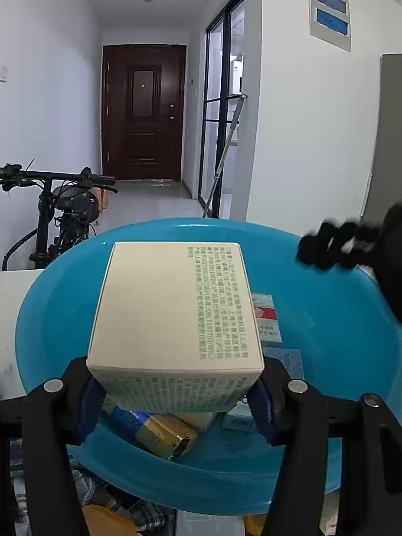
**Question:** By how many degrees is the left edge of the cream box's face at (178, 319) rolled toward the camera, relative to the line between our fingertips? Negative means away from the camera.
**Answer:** -2

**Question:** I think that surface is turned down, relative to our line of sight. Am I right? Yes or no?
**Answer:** no

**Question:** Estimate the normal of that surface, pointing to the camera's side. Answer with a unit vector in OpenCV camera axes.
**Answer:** [0.06, -0.68, -0.74]

